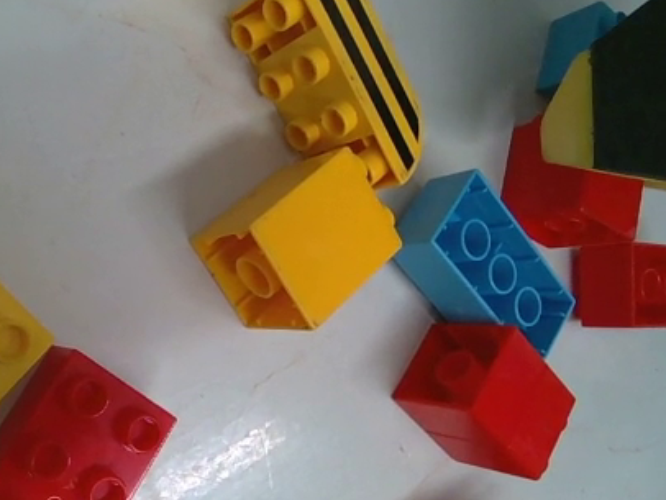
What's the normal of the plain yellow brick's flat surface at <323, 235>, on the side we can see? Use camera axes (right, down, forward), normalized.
[0.65, -0.08, -0.76]
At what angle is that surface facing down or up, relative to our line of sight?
7° up
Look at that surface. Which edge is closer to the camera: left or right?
left
